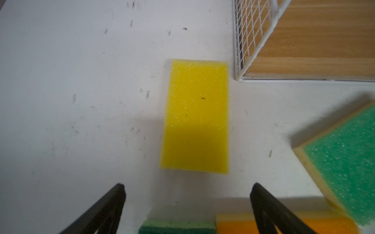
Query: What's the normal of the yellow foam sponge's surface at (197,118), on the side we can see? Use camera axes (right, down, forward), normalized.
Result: [-0.04, -0.24, -0.97]
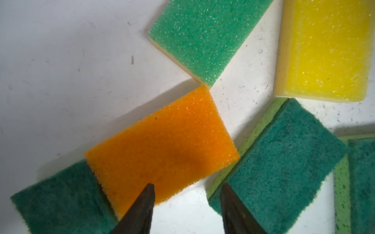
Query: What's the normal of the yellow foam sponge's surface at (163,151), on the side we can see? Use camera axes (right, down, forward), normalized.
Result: [0.03, 0.05, -1.00]
